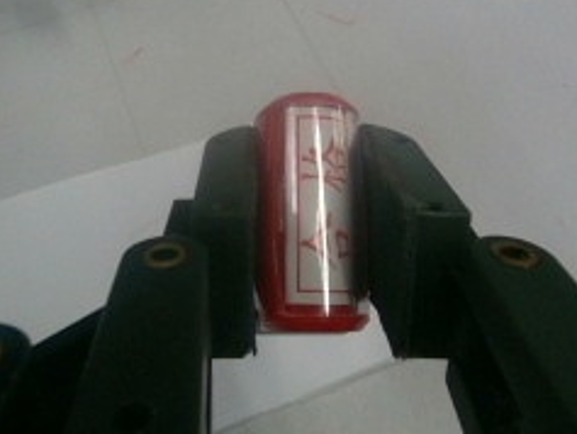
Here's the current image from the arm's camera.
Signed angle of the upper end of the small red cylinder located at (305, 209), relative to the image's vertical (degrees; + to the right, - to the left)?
-1
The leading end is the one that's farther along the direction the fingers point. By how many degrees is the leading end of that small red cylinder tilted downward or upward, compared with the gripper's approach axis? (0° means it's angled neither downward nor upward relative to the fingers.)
51° up
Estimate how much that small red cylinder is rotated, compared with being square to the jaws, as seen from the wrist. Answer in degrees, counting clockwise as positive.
0
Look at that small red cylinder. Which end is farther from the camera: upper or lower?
Upper
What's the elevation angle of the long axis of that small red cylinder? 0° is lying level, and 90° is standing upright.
7°
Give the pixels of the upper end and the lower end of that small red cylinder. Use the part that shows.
(303, 94) and (308, 330)
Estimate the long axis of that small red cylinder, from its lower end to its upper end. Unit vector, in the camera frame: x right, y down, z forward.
[-0.01, -0.97, 0.24]
